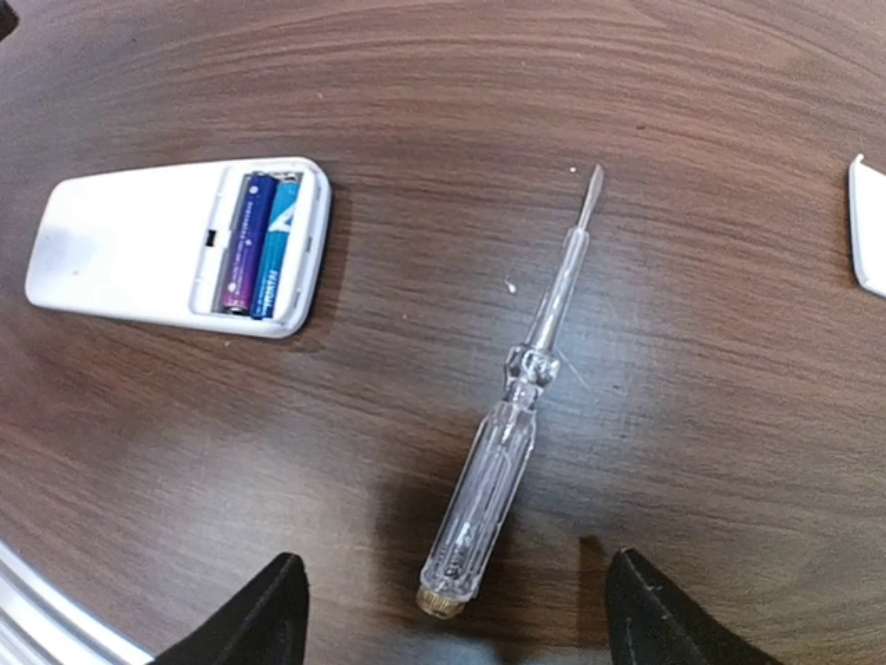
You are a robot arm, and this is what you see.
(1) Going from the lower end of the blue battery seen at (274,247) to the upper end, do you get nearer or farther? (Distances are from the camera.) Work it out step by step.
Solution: Ends: upper (291,175); lower (260,319)
Axis, lower to upper (right, down, forward): x=0.11, y=-0.98, z=0.16
Result: farther
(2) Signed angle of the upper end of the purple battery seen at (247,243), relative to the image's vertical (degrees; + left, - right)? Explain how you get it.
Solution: Ends: upper (263,174); lower (234,313)
Result: -12
